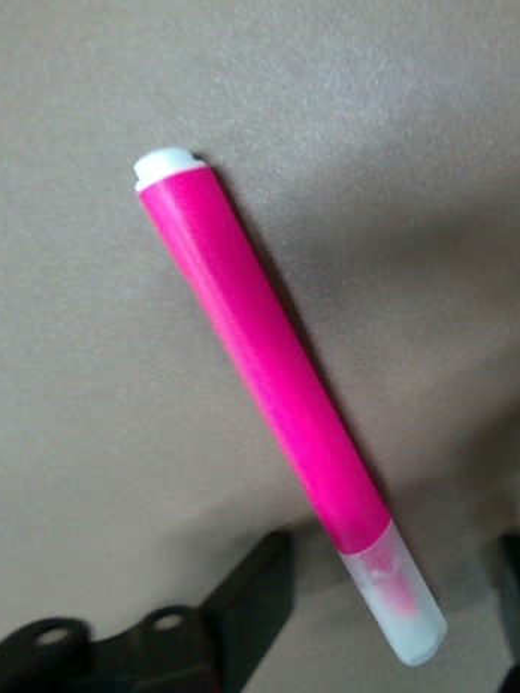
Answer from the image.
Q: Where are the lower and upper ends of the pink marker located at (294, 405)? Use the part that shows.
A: (431, 656) and (158, 149)
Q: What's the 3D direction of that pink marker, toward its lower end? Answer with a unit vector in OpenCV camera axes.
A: x=0.46, y=0.88, z=0.15
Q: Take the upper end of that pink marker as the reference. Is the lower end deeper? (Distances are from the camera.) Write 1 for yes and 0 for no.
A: 1
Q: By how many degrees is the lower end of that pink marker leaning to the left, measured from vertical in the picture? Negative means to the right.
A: -28
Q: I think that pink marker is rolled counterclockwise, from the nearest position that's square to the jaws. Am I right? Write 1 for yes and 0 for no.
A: 1
